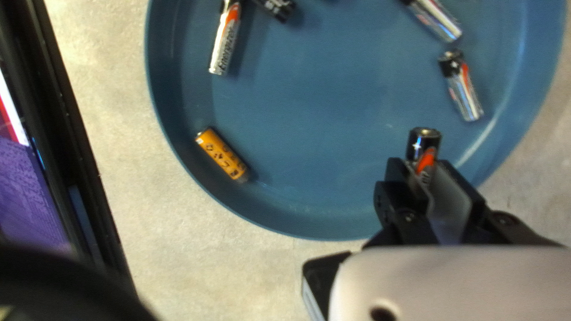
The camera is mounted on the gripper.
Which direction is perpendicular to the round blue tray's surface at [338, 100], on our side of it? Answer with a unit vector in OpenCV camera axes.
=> (0.02, 0.44, -0.90)
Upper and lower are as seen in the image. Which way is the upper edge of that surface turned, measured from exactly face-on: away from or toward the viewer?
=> toward
